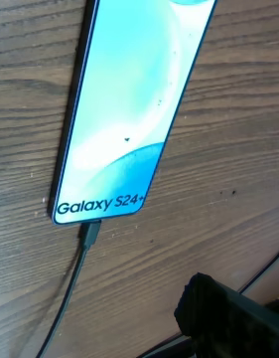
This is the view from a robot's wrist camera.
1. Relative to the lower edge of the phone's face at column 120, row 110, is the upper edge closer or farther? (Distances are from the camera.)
closer
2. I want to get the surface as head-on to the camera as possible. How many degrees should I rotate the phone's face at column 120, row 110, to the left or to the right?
turn it left by 38°
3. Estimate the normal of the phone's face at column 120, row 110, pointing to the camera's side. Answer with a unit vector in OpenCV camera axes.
[0.60, 0.49, -0.63]
